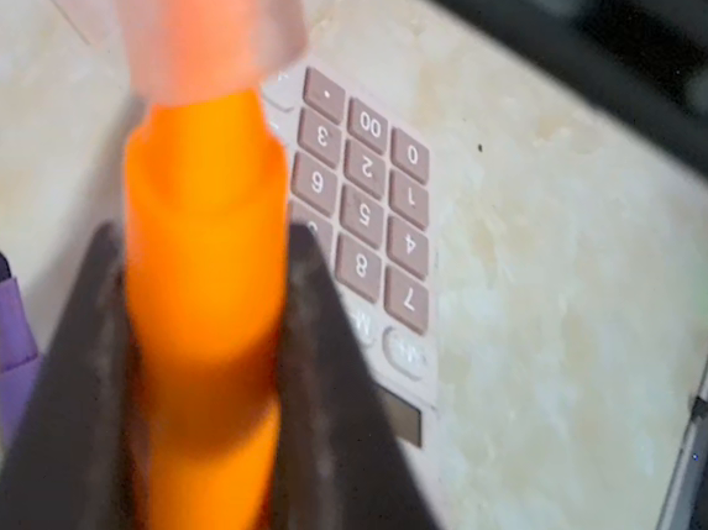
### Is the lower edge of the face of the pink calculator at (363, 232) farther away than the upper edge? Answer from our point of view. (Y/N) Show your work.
Normal (right, down, forward): [0.68, -0.26, -0.69]
Result: N

